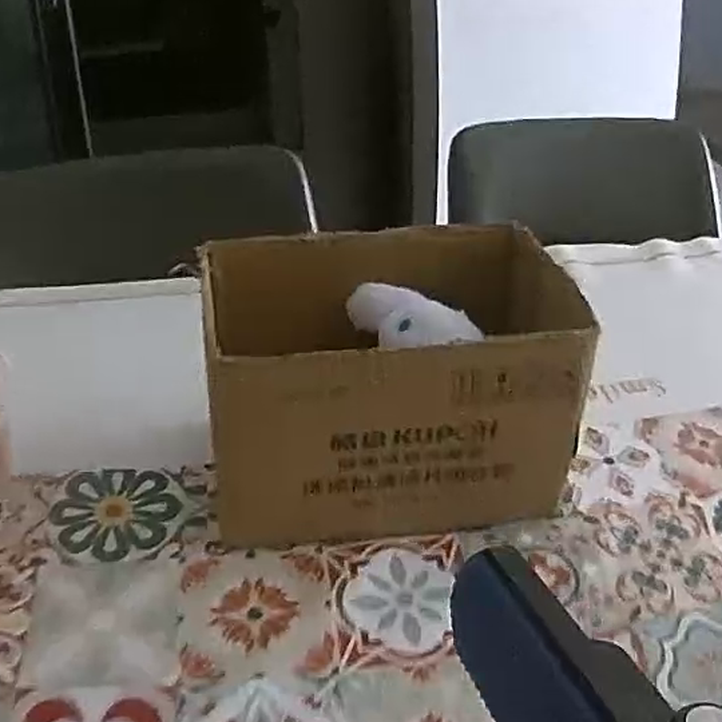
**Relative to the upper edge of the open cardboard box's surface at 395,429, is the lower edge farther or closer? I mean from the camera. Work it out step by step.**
Normal (right, down, forward): [0.17, 0.56, -0.81]
Result: Farther.

